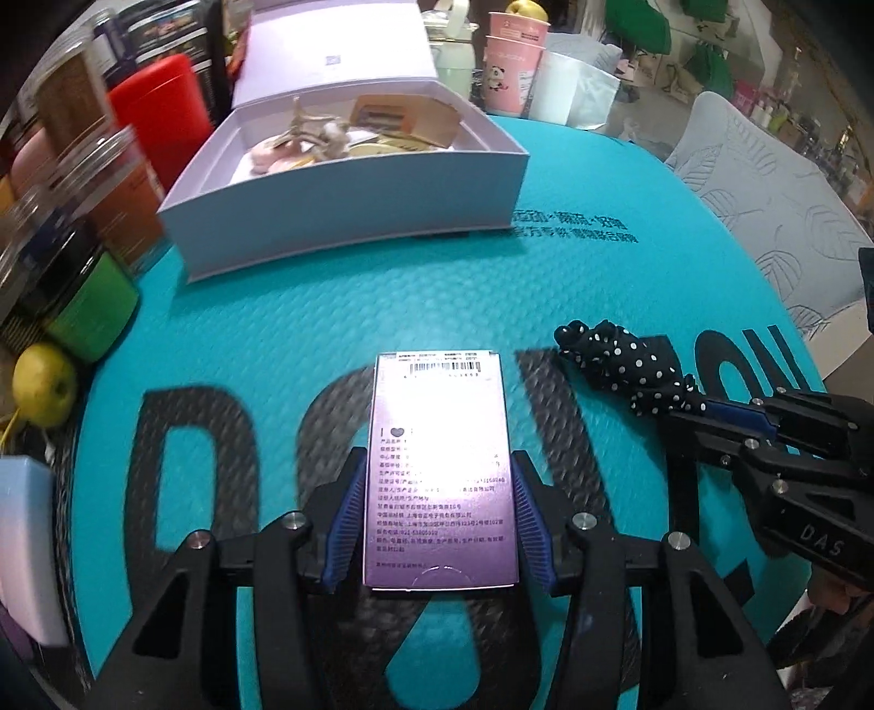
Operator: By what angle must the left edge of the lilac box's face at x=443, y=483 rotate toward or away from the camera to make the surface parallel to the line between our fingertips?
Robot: Turn it away from the camera by 2 degrees
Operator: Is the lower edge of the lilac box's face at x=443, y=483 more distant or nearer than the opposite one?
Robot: Nearer
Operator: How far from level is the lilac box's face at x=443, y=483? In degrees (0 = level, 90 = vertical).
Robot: 1 degree
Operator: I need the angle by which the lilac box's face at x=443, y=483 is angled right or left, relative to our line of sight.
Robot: Right by 4 degrees
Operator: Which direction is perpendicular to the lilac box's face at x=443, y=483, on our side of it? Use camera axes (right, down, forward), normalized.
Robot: (0.05, -0.53, -0.85)
